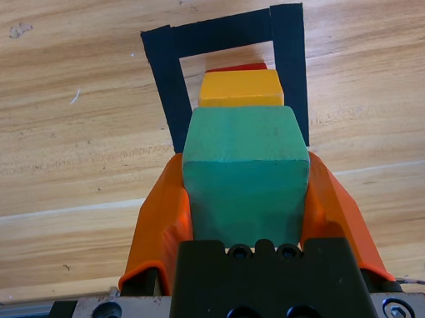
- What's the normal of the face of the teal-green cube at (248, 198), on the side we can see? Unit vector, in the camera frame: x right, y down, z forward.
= (-0.05, 0.48, -0.88)
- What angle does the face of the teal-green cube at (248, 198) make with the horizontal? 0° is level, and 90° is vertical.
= 4 degrees
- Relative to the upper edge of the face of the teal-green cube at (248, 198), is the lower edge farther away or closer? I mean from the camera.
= farther away
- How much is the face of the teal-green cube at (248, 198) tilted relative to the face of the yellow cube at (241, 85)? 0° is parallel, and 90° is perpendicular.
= 85 degrees
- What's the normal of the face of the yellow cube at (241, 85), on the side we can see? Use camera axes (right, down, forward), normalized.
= (-0.09, -0.83, -0.55)
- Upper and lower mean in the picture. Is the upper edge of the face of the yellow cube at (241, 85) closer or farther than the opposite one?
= farther
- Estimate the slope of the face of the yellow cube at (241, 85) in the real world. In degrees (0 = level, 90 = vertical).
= 89 degrees
